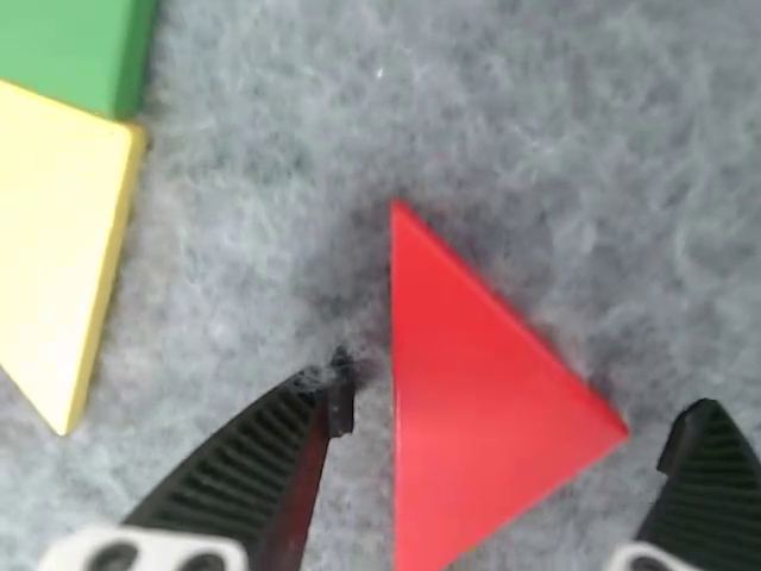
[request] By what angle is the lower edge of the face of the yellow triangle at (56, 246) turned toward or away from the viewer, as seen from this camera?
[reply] Away from the viewer by 21 deg
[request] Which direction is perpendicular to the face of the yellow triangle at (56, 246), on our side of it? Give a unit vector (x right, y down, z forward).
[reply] (0.00, 0.38, -0.93)
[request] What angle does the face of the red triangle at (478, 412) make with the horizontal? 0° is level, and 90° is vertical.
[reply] 2 deg
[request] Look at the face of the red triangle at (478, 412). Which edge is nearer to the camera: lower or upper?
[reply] The upper edge
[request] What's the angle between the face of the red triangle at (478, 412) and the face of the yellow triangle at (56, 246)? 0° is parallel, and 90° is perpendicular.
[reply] 5 deg
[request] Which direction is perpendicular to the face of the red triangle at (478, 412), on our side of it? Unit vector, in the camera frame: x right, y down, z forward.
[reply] (-0.08, 0.38, -0.92)
